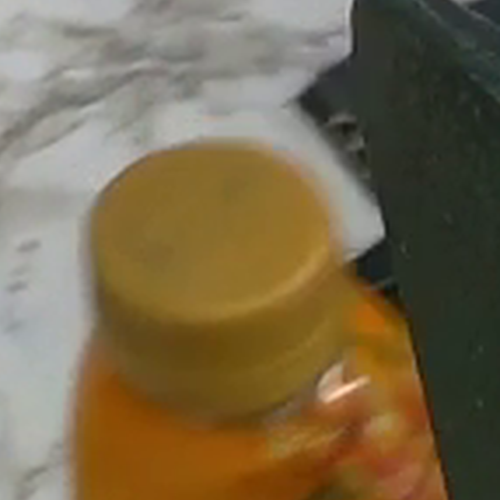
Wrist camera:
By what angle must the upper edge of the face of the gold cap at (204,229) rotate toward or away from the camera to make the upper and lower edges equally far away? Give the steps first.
Normal (right, down, forward): x=-0.04, y=-0.69, z=-0.73
Result: turn it 44 deg toward the camera
